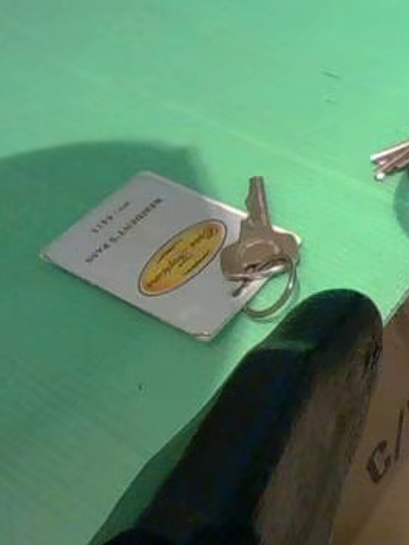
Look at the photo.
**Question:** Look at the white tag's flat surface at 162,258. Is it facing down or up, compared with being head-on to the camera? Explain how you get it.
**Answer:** Normal (right, down, forward): (-0.31, -0.58, -0.75)
Result: up

